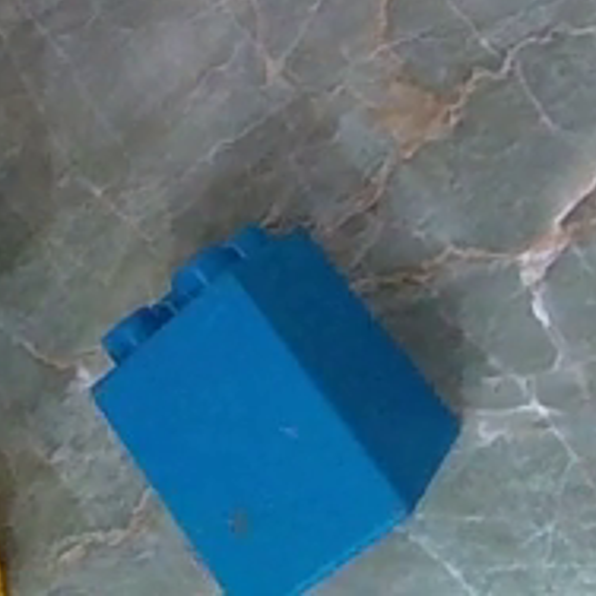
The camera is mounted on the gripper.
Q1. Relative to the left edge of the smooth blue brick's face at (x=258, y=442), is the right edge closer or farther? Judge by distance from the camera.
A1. closer

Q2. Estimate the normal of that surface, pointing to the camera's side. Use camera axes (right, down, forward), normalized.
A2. [-0.30, 0.27, -0.92]

